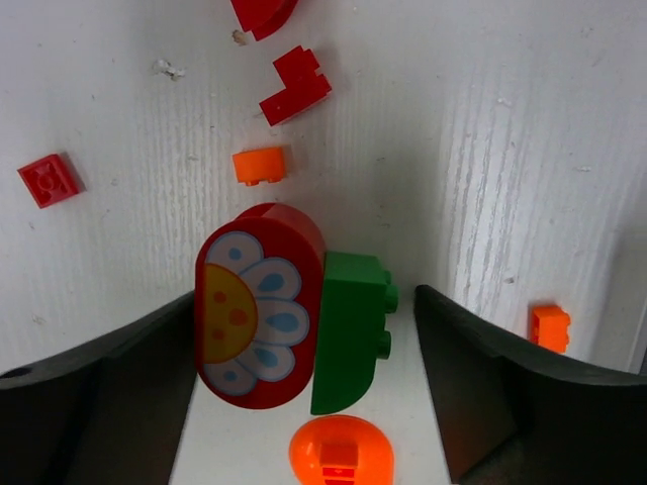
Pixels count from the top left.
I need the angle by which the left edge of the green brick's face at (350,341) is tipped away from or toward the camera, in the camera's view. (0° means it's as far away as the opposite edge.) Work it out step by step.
Normal (right, down, forward): x=0.00, y=0.21, z=-0.98
Result: 4 deg toward
